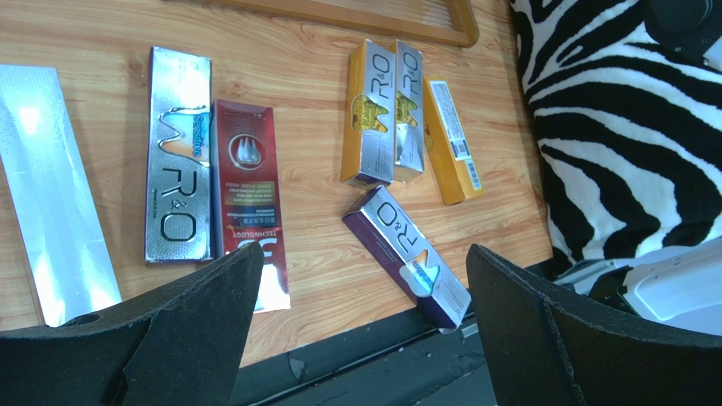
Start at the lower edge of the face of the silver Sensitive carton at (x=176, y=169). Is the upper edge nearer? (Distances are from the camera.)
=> No.
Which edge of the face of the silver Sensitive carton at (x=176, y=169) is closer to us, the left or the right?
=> The left edge.
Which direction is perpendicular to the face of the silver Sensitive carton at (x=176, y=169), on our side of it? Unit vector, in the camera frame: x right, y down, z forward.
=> (0.56, -0.25, -0.79)
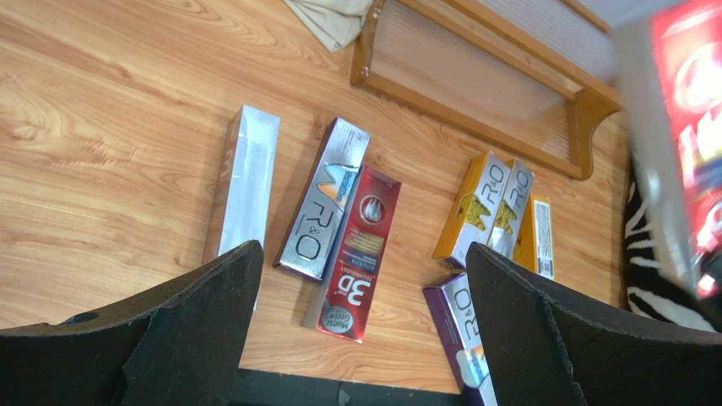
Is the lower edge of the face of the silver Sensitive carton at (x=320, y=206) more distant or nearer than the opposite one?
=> Nearer.
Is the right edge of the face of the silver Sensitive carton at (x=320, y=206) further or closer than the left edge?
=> Further.
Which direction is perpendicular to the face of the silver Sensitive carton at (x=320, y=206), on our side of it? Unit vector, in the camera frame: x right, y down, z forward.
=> (0.46, -0.23, -0.86)
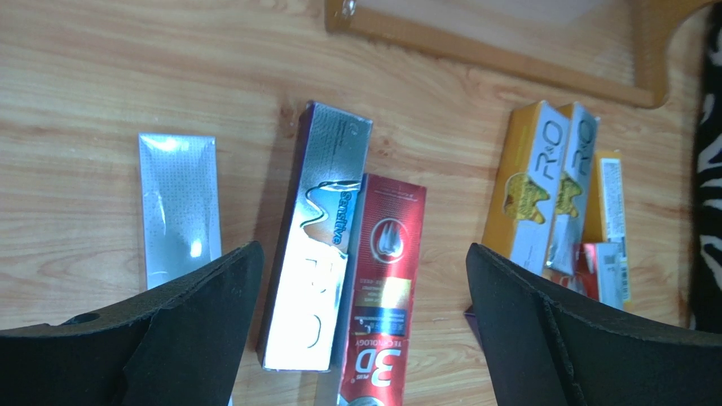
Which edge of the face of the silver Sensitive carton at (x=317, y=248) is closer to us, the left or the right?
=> The left edge.
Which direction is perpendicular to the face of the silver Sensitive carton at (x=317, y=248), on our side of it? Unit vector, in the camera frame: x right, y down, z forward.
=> (0.44, -0.08, -0.90)
